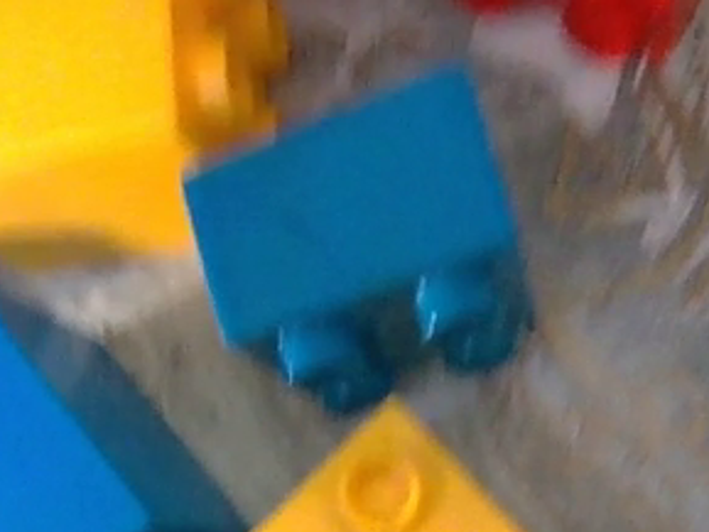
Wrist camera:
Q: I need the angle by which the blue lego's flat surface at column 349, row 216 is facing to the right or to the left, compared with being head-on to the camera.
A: 15 deg left
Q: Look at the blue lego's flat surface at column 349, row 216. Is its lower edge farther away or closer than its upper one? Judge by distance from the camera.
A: closer
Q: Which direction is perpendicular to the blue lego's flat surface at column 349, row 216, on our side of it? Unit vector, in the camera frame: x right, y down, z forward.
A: x=-0.25, y=-0.30, z=-0.92
